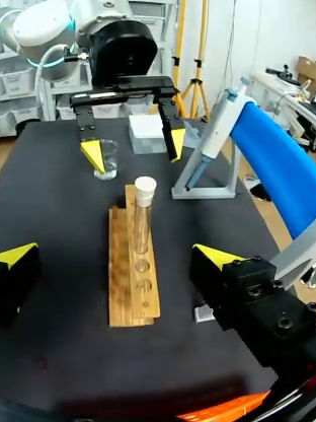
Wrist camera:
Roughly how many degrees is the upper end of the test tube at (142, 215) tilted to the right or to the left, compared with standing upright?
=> To the left by 2 deg.
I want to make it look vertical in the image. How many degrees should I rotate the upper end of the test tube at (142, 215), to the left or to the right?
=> Turn it to the left by 4 deg.
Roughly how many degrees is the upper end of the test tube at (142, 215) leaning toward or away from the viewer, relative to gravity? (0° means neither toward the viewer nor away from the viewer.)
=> Away from the viewer by 1 deg.
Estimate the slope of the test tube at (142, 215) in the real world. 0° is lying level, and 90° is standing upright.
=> 87 deg.
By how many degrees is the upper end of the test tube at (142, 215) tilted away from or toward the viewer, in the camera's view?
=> Toward the viewer by 52 deg.
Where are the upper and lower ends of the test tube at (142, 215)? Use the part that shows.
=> (145, 176) and (139, 254)
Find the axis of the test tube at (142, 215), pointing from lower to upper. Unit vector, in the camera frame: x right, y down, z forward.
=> [0.09, -0.66, -0.75]
